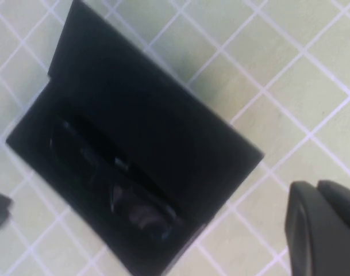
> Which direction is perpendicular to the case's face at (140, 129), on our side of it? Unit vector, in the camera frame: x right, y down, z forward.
[-0.50, 0.17, -0.85]
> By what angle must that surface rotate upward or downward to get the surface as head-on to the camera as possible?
Turn it 11 degrees up.
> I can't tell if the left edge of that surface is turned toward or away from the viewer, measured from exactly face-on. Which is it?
Away.
